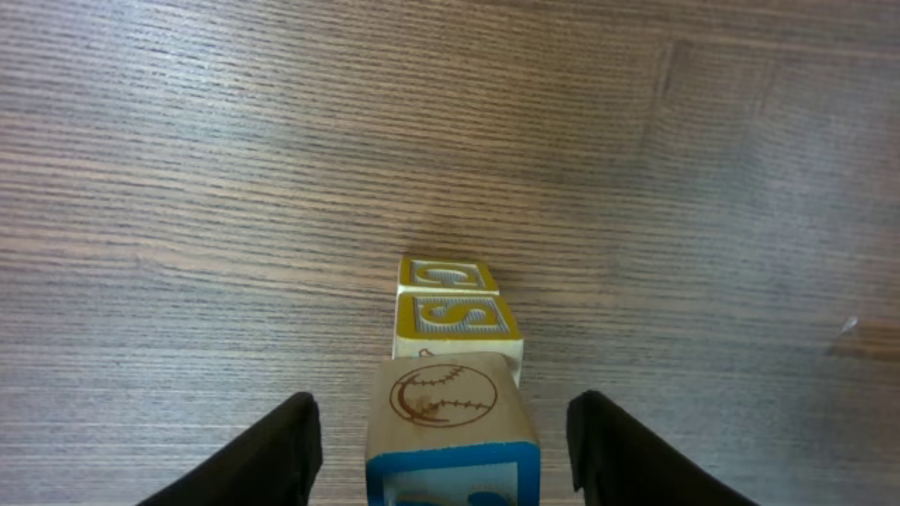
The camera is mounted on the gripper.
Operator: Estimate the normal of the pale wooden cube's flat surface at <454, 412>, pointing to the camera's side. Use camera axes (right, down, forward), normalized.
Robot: [-0.03, -0.94, -0.33]
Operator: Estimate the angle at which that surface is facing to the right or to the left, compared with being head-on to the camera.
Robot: 3° left.
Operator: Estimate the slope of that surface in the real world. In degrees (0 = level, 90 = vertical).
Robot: 87°.
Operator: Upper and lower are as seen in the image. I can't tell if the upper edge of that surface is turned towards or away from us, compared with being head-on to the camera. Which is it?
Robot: Away.
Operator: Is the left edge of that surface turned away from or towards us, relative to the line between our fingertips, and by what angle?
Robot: 2° away.
